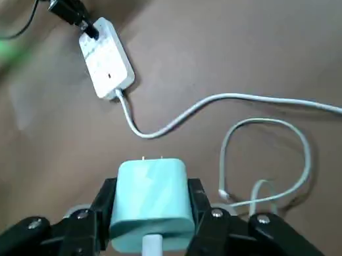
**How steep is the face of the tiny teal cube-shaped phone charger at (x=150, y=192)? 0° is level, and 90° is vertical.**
51 deg

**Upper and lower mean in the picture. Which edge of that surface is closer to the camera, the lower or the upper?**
Lower

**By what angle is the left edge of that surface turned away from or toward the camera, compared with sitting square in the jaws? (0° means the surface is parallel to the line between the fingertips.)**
Away by 2 deg

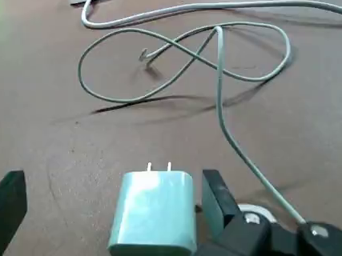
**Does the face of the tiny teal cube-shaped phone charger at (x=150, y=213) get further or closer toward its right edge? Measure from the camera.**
Closer

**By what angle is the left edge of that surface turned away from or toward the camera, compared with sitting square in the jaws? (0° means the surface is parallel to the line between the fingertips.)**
Away by 11 deg

